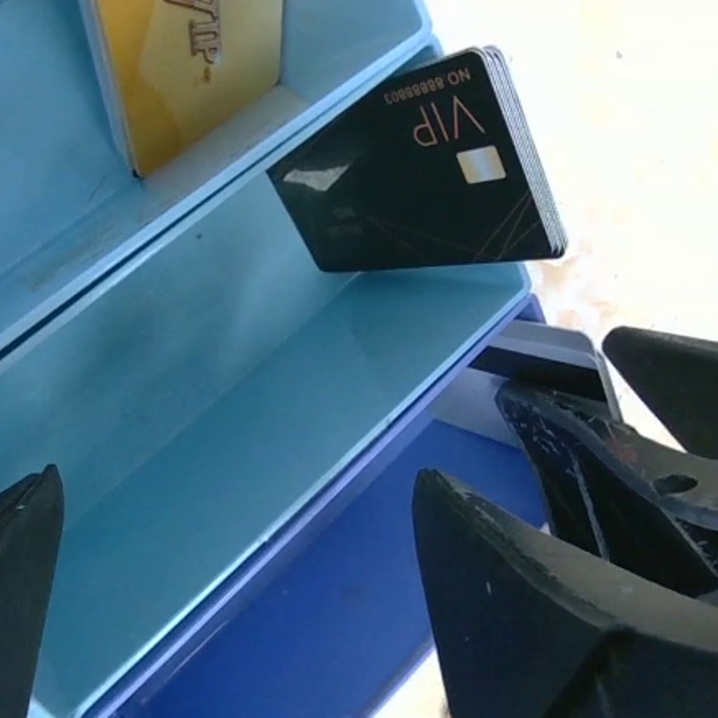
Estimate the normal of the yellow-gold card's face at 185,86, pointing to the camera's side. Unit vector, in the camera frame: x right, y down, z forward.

(0.72, 0.64, -0.27)

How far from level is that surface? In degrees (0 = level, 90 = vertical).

40 degrees

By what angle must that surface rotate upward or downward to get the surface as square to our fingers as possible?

turn it 12 degrees upward

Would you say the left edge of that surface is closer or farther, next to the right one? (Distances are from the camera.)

closer

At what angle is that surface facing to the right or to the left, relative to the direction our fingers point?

43 degrees to the right

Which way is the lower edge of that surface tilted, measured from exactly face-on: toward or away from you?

away from me

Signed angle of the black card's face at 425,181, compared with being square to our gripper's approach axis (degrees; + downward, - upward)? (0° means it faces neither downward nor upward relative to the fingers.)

12

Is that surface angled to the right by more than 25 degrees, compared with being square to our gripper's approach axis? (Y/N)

N

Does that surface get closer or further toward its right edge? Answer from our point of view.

closer

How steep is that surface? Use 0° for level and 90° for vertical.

81 degrees

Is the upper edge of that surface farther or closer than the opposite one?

closer

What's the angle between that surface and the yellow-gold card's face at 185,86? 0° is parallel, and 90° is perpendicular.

82 degrees

